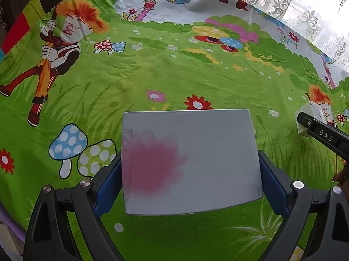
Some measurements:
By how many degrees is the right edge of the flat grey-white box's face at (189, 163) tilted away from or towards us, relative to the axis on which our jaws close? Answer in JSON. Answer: {"direction": "away", "degrees": 6}
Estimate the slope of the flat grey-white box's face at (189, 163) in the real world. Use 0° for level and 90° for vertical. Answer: 11°.
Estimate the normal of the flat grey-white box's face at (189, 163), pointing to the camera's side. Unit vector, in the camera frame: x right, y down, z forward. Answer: (0.02, -0.27, -0.96)
